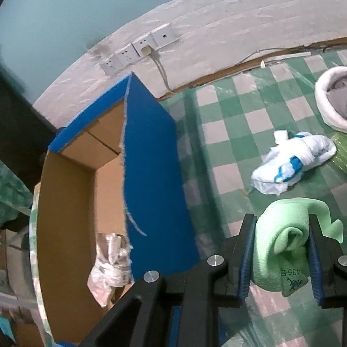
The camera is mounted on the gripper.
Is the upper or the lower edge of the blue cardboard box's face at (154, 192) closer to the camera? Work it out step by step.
Normal (right, down, forward): x=0.84, y=-0.38, z=-0.39
Result: lower
